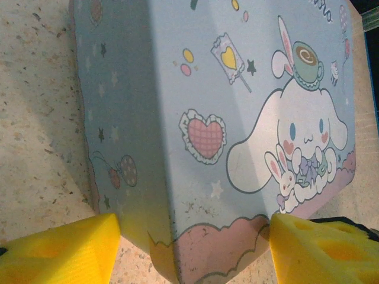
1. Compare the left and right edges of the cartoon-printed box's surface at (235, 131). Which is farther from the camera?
right
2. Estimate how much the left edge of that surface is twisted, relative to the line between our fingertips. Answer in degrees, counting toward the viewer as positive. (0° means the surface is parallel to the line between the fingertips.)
40
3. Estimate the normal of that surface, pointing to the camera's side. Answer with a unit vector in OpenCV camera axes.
[0.63, -0.04, -0.78]
